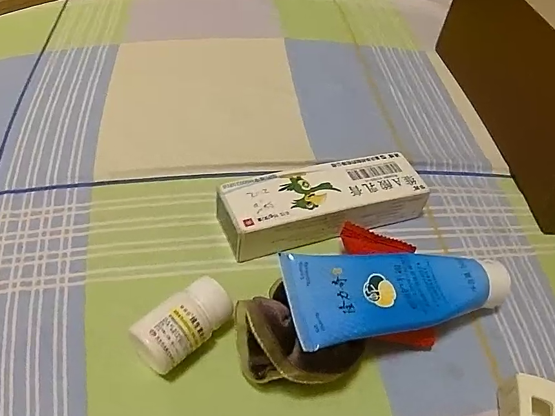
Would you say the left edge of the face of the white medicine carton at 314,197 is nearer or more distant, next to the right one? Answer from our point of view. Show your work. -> Normal (right, down, forward): (0.13, -0.67, -0.73)
Result: Nearer
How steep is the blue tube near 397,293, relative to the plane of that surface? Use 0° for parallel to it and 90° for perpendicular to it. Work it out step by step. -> Ends: left 284,307; right 509,280
Axis, right to left (right, down, forward): (-0.93, 0.05, -0.36)
Other normal: (0.13, -0.67, -0.73)
Result: 6 degrees
